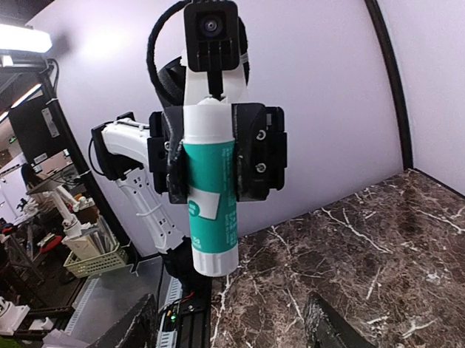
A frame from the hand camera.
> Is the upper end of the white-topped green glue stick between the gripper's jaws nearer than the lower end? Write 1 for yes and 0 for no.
1
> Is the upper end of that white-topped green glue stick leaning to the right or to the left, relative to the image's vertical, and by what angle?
left by 2 degrees
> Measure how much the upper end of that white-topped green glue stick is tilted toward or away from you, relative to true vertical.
away by 4 degrees
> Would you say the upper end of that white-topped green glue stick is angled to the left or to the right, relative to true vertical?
right
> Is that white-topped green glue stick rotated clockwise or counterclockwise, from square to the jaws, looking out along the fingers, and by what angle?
0 degrees
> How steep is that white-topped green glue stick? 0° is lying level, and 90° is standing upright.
68 degrees
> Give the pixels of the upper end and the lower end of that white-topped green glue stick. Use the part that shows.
<209, 98> and <215, 276>
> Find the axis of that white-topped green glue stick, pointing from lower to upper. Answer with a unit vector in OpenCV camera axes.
(-0.01, -0.98, -0.20)
